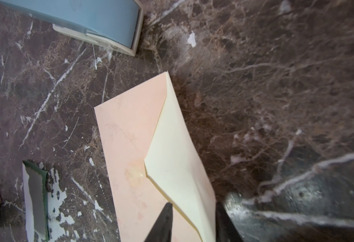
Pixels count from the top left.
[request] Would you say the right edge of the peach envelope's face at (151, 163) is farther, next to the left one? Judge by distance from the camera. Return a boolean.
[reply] false
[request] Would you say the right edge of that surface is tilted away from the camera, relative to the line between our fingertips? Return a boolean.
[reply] false
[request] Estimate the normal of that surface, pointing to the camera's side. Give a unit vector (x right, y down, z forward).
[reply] x=-0.50, y=0.06, z=-0.86
